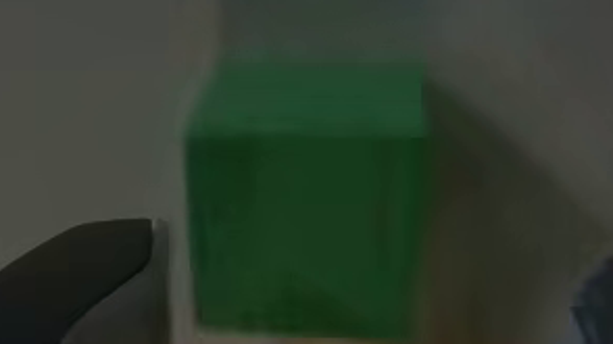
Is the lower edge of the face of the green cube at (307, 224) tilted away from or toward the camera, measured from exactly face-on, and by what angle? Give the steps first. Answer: Normal (right, down, forward): (-0.03, 0.20, -0.98)
Result: 15° away
